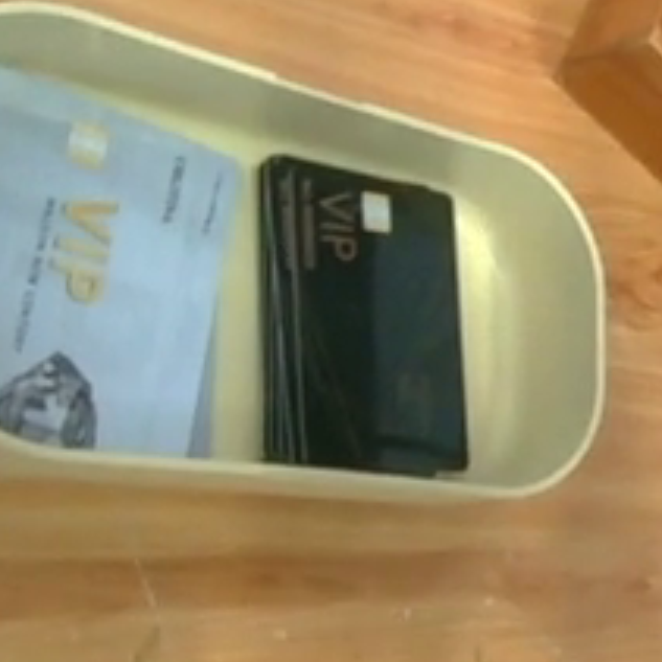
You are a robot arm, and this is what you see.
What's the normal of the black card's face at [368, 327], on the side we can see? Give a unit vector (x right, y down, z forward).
(0.50, -0.18, -0.85)

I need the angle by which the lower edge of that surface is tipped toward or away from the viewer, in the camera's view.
toward by 12°

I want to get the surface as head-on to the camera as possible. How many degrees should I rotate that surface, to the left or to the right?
turn it left by 32°

